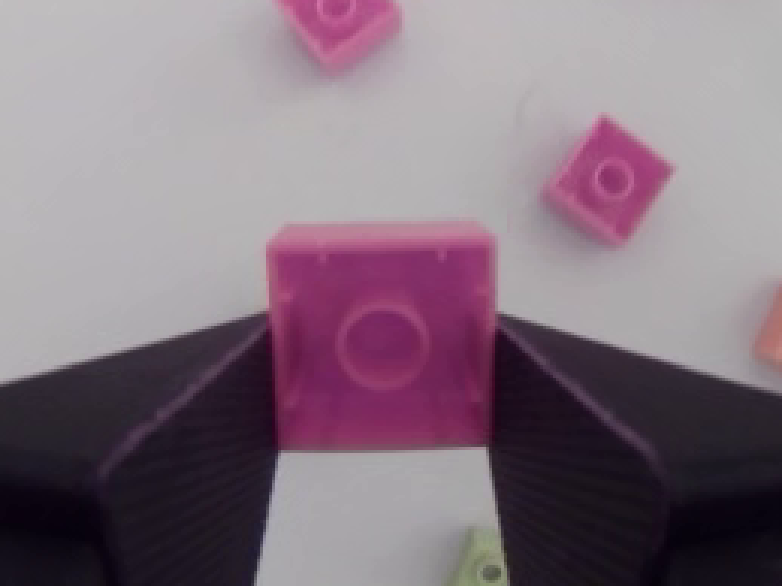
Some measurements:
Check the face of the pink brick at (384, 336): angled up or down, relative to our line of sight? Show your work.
Normal (right, down, forward): x=0.01, y=0.20, z=-0.98
Result: Down.
